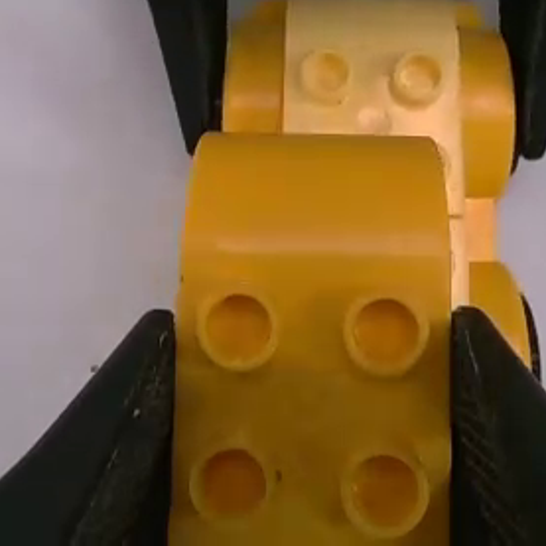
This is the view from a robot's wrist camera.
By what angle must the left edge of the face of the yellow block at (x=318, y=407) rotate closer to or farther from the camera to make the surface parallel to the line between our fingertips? Turn it closer to the camera by 1 deg.
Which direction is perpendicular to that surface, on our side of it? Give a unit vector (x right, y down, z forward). (-0.05, -0.05, -1.00)
